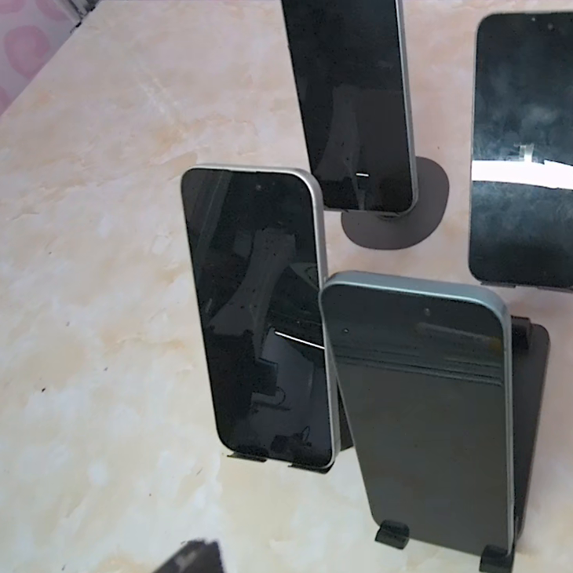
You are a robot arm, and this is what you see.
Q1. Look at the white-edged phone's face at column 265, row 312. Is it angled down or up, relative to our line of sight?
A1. down

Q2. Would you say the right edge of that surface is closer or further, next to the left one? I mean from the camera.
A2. closer

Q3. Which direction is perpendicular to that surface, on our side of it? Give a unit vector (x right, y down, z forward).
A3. (-0.53, 0.32, -0.79)

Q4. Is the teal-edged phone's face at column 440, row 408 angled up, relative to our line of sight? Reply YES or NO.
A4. NO

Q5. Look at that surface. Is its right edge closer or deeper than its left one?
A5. closer

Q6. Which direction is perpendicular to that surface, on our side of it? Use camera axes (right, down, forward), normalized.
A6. (-0.51, 0.57, -0.64)

